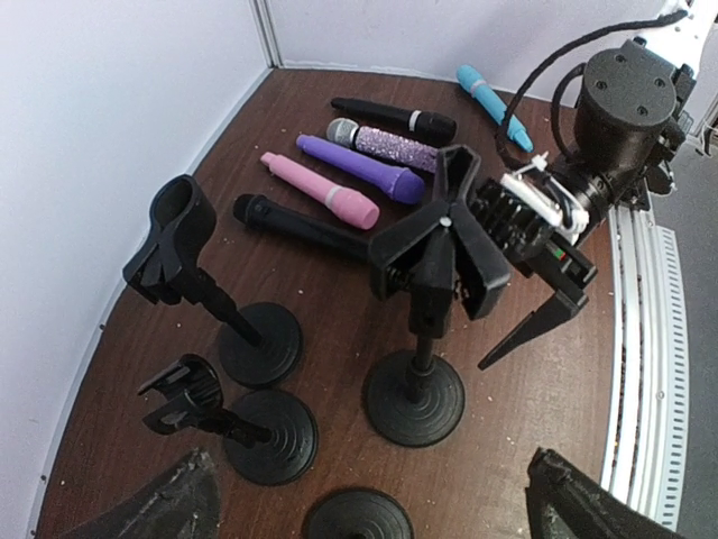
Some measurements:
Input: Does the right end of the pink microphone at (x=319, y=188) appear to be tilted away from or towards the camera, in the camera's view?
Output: towards
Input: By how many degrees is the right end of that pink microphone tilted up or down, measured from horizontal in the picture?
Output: 30 degrees down
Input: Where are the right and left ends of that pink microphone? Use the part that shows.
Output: (x=376, y=221) and (x=262, y=155)
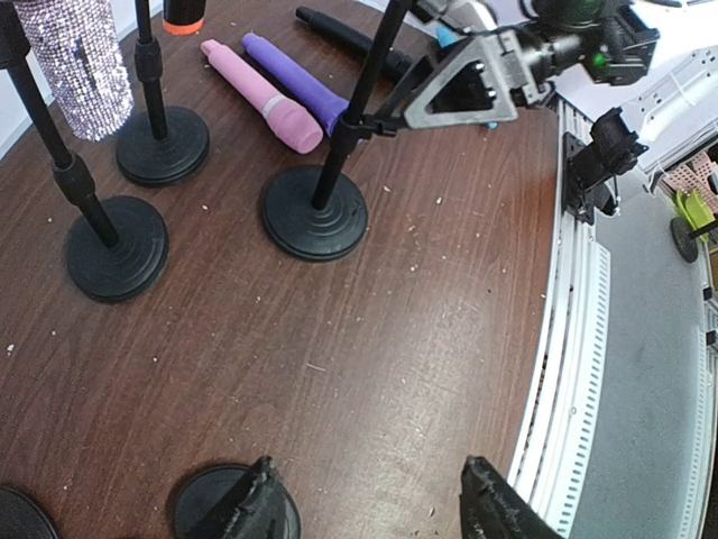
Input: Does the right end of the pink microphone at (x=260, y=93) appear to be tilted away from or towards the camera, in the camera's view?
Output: towards
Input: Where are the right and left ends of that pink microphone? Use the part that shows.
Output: (x=316, y=146) and (x=203, y=41)
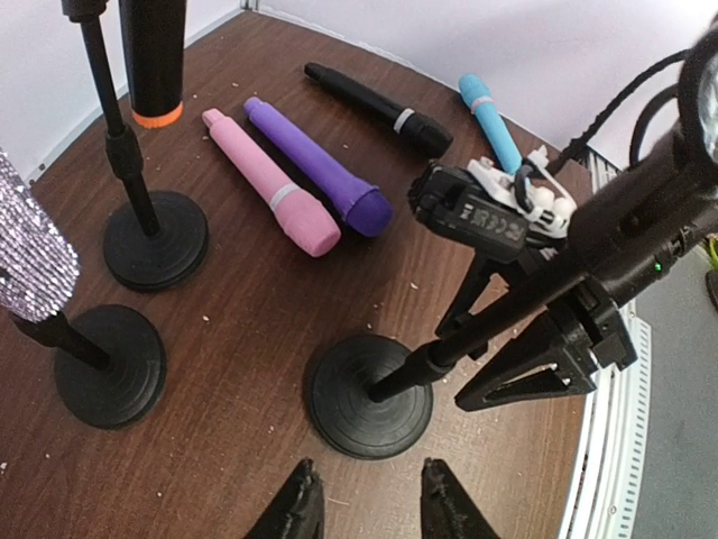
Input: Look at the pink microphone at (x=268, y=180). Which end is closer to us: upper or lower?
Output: lower
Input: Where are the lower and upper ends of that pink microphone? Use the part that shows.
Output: (x=331, y=248) and (x=205, y=110)
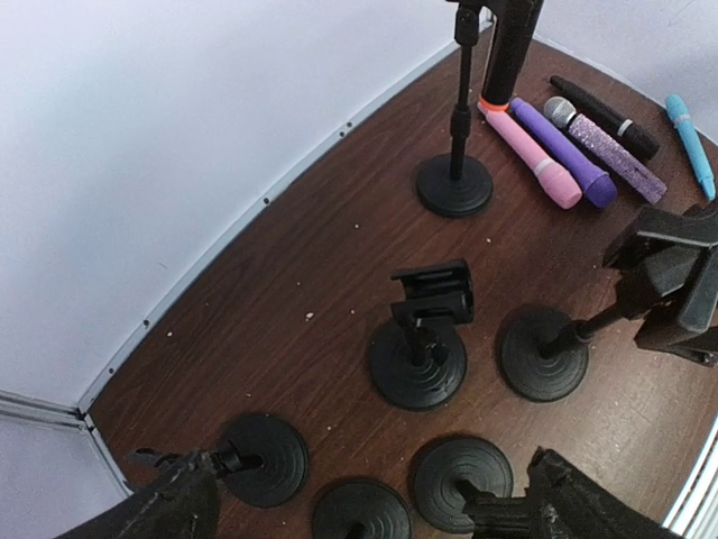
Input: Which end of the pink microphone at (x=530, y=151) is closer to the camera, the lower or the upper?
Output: lower
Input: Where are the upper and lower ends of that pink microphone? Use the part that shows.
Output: (x=481, y=102) and (x=576, y=203)
